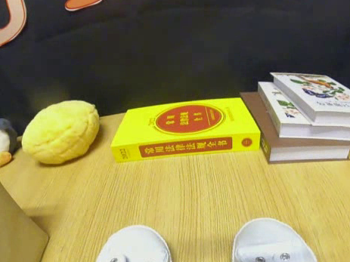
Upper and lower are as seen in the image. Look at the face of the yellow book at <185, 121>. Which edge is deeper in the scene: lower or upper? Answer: Upper
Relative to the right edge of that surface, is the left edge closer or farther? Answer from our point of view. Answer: Farther
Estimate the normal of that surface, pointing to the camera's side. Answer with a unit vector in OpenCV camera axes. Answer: x=-0.17, y=-0.87, z=-0.46
